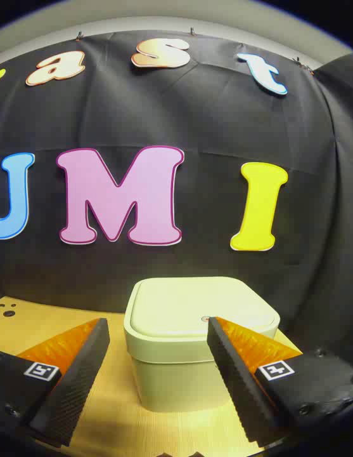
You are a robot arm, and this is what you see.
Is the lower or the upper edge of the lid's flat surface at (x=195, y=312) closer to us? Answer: lower
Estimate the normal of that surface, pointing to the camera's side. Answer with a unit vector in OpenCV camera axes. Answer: (0.03, -0.99, -0.11)
